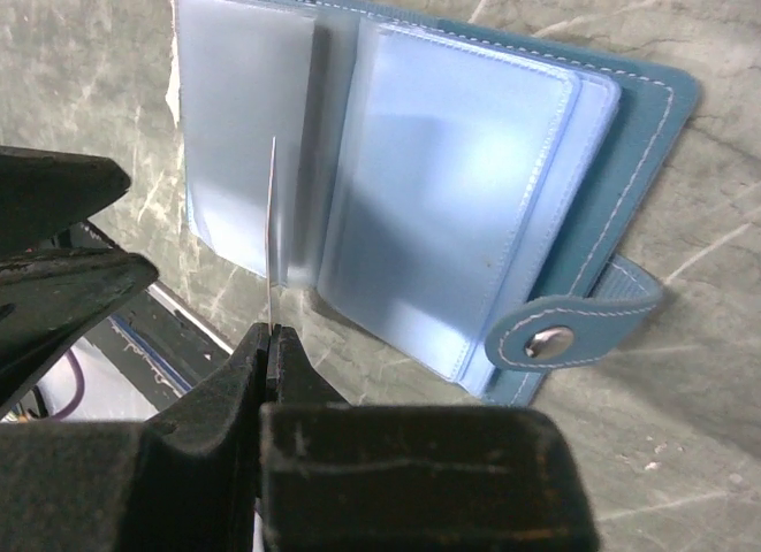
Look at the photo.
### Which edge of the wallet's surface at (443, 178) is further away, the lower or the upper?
the lower edge

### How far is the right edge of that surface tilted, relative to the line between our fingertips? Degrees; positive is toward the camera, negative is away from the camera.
44

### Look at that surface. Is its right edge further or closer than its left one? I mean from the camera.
closer

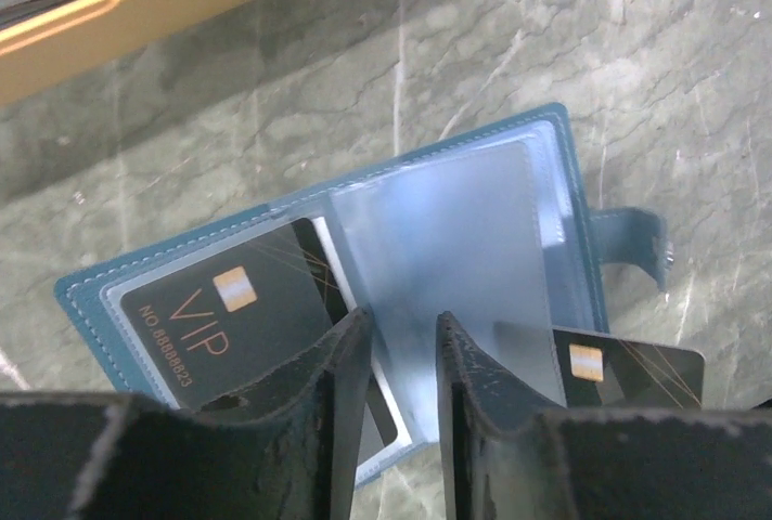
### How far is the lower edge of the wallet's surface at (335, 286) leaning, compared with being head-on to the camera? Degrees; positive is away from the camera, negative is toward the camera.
15

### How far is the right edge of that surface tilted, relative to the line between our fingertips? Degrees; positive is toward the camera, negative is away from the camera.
-13

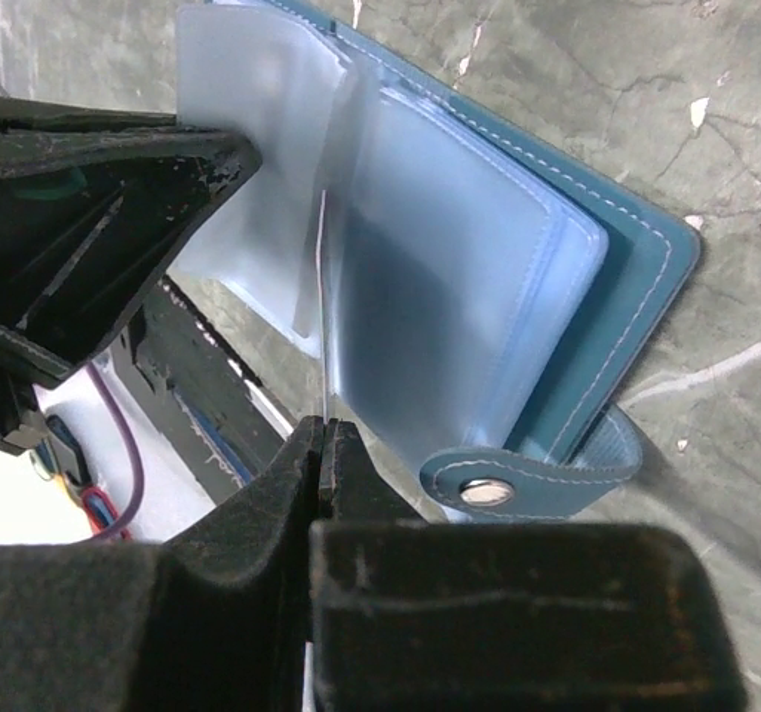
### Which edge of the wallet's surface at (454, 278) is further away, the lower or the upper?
the lower edge

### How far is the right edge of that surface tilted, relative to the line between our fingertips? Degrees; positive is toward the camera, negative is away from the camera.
53

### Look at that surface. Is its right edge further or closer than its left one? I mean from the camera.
closer

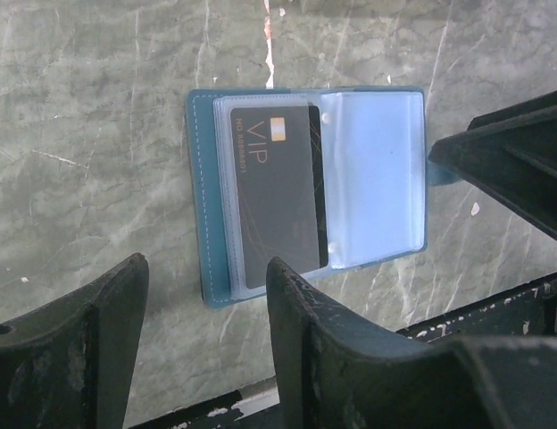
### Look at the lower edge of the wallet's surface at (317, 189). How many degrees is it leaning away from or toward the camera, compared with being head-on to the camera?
2 degrees away from the camera

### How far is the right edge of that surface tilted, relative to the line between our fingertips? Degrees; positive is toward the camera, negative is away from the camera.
-27

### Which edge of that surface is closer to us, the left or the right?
the left edge

